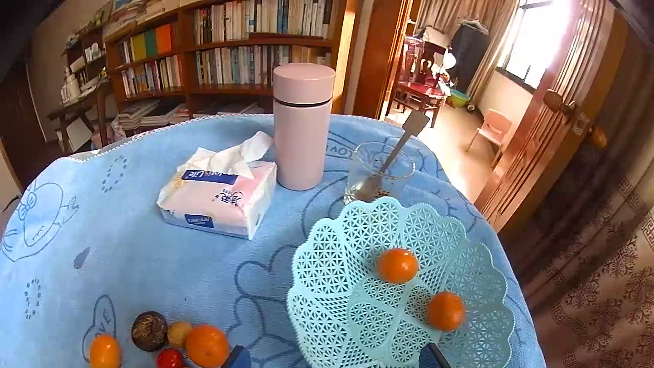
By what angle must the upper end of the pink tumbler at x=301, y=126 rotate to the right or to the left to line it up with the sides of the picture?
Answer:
turn it 1 degree left
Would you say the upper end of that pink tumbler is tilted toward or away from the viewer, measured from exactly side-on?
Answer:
toward
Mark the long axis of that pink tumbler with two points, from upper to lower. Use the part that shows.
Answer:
x=303, y=63 and x=301, y=190
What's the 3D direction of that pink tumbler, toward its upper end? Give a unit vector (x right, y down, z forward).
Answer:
[0.07, -0.71, -0.70]
